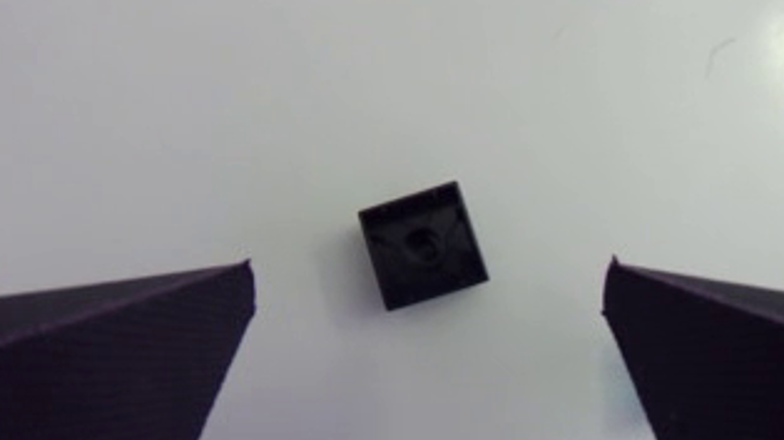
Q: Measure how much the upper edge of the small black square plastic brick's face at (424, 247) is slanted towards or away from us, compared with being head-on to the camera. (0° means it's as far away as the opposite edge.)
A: 4° away from us.
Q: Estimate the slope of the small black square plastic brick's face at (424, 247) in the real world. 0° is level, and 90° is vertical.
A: 2°.
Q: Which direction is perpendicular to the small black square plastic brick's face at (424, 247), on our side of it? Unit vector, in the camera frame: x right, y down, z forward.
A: [-0.12, -0.11, -0.99]
